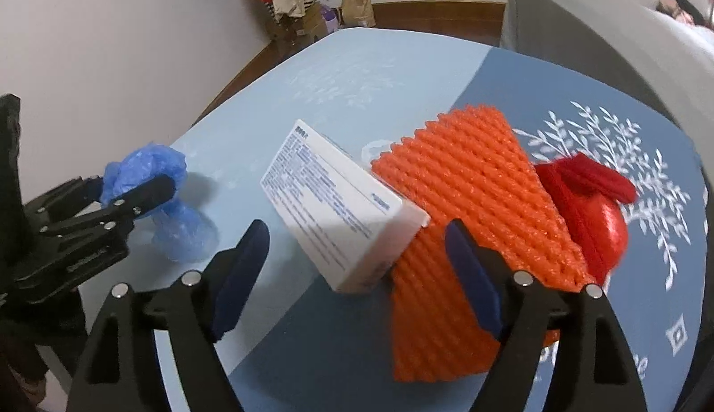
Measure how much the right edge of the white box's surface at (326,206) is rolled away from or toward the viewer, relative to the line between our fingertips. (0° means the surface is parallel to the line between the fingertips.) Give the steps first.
Normal (right, down, forward): (-0.59, -0.18, -0.79)
Line between the fingertips: (1.00, 0.00, 0.00)
Result: 36 deg toward
